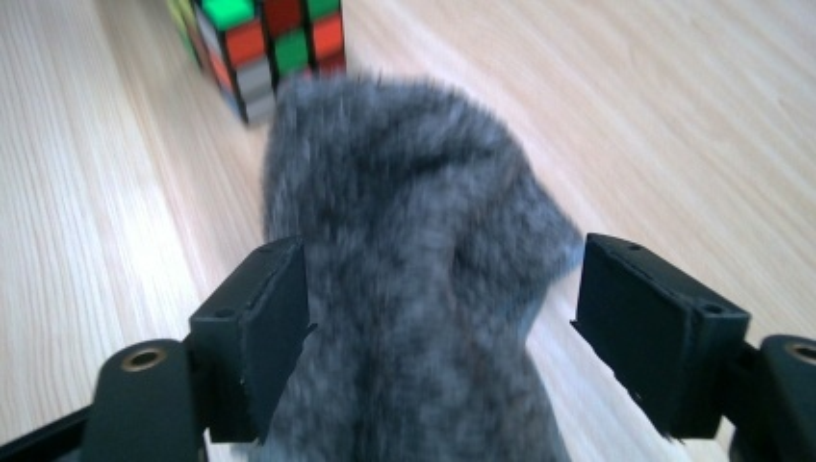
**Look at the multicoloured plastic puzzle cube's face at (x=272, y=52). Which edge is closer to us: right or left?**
The left edge.

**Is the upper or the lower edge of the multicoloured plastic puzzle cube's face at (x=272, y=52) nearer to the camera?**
The upper edge.

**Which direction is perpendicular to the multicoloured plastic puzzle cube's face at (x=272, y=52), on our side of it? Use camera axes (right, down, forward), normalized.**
(0.63, 0.70, -0.34)

